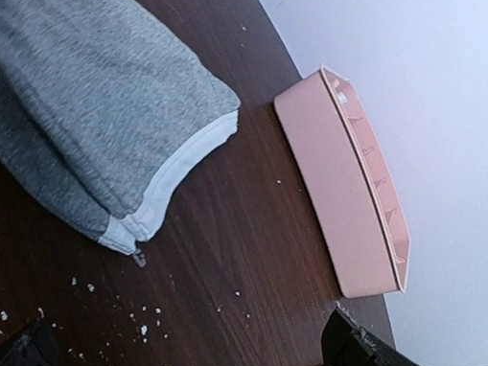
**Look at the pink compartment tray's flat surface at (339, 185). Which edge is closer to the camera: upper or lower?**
upper

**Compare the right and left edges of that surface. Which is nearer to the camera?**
right

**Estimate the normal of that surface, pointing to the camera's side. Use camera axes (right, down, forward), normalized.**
x=-0.57, y=0.19, z=-0.80

